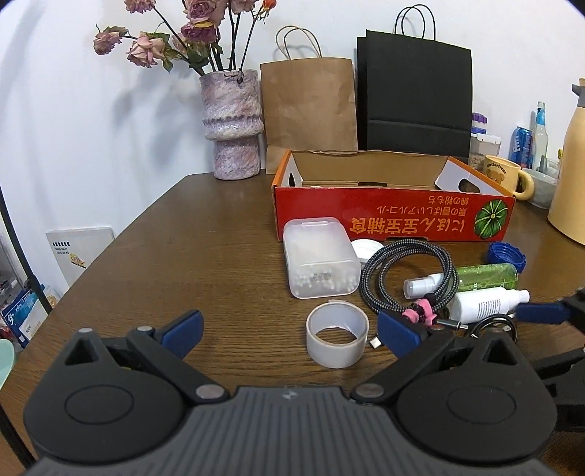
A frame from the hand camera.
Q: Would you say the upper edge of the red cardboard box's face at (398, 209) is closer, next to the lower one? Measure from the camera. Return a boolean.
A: True
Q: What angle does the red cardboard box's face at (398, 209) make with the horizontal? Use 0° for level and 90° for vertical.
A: 87 degrees.
